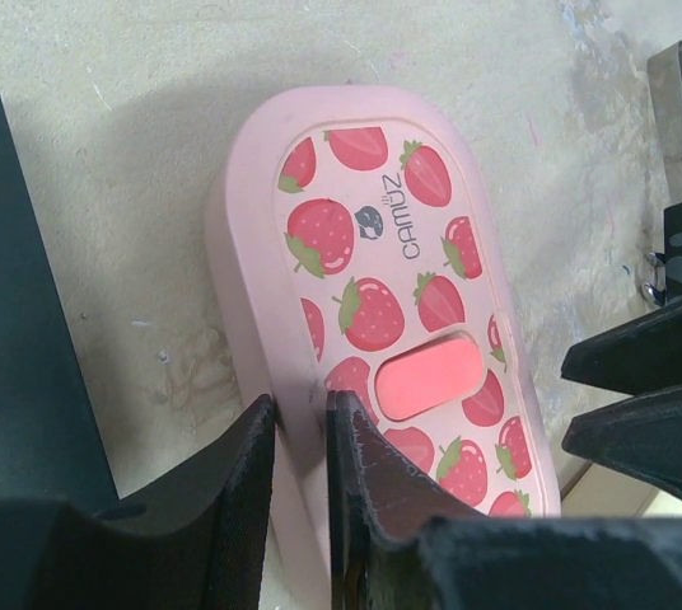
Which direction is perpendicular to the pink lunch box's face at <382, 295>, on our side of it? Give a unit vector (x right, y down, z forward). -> x=0.54, y=-0.10, z=-0.83
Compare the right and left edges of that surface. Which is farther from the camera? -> Right.
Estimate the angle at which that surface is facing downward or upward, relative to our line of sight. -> 8 deg up.
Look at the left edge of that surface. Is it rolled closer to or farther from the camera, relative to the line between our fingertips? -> Closer.
